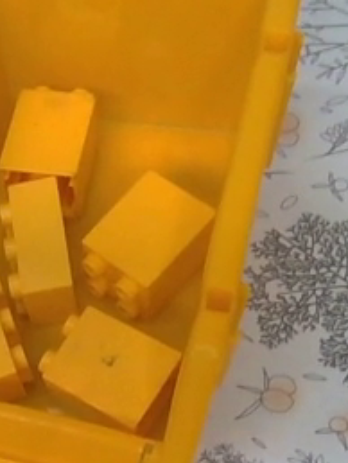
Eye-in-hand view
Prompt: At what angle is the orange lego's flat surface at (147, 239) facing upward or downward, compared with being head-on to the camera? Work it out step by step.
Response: Normal (right, down, forward): (0.03, -0.50, -0.86)
Result: 30 deg upward

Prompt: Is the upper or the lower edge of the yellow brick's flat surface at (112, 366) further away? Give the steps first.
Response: Normal (right, down, forward): (0.00, -0.50, -0.87)
Result: the upper edge

